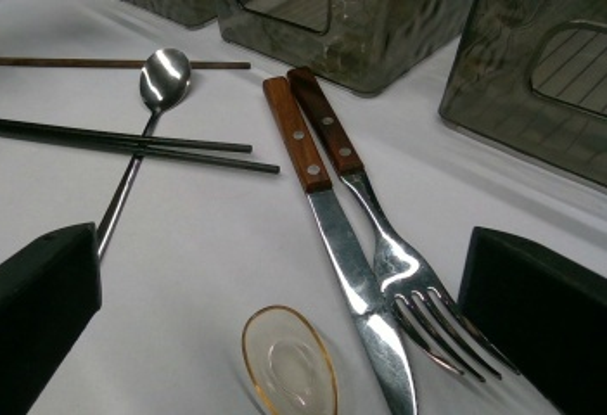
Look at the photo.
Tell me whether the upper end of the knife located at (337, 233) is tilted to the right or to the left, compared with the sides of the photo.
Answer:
Left
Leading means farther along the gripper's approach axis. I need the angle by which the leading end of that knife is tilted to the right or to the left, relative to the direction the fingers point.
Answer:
13° left
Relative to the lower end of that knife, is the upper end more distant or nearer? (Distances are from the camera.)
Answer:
More distant
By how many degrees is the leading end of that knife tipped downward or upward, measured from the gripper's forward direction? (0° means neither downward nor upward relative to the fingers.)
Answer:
33° up
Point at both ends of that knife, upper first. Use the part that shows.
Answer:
(271, 77) and (412, 413)
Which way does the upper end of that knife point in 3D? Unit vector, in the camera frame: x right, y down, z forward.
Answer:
[-0.28, -0.77, 0.57]
